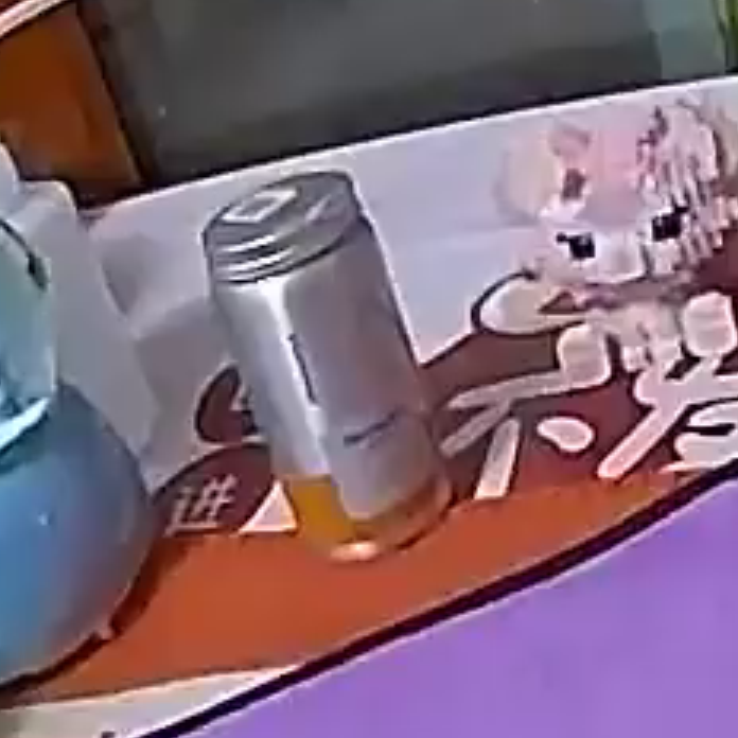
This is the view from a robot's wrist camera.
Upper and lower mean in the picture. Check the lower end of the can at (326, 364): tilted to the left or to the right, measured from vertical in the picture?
Right.
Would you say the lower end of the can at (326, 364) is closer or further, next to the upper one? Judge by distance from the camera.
Further.
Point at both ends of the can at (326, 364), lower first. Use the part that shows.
(389, 548) and (270, 179)
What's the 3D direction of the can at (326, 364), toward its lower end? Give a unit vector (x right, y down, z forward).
(0.31, 0.88, 0.36)
